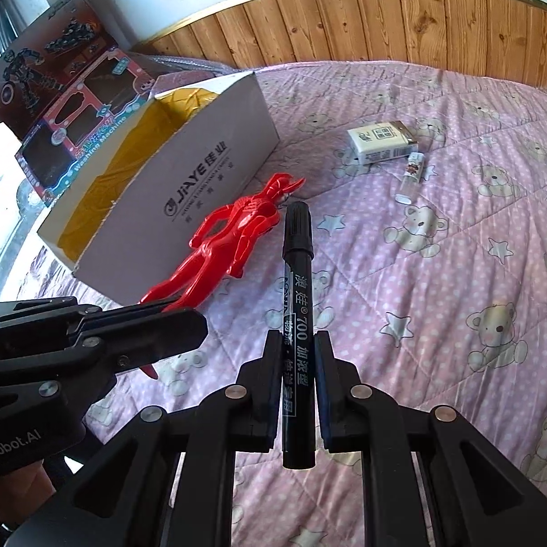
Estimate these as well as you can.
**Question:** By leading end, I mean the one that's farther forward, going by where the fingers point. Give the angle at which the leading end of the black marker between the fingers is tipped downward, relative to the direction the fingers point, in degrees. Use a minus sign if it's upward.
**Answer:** -44

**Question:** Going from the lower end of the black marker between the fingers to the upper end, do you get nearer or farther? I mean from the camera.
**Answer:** farther

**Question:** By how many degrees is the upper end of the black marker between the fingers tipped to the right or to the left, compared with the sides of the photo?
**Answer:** 0°

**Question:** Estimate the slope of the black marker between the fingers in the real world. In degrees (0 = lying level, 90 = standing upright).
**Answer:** 1°

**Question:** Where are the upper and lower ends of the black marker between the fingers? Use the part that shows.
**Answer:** column 298, row 201 and column 297, row 469

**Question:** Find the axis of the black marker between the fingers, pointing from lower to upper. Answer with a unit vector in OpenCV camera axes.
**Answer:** (0.05, -0.87, 0.50)

